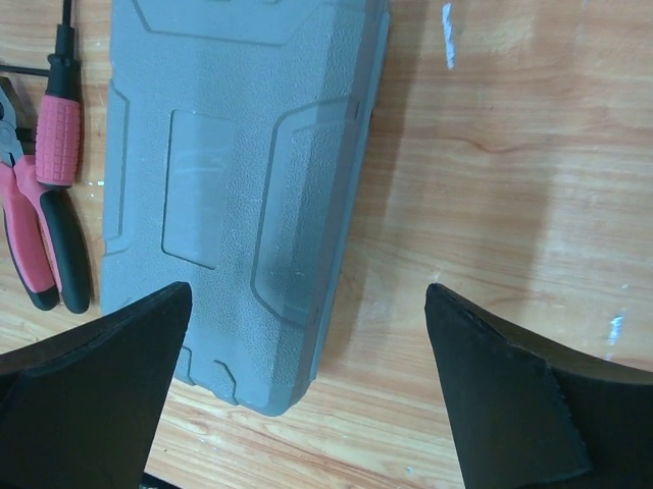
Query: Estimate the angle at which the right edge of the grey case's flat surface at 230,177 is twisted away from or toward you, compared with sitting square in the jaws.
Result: 20 degrees toward
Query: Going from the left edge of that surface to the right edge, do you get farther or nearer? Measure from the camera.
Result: nearer
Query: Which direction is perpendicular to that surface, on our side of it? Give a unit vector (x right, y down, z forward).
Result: x=-0.34, y=0.18, z=-0.92
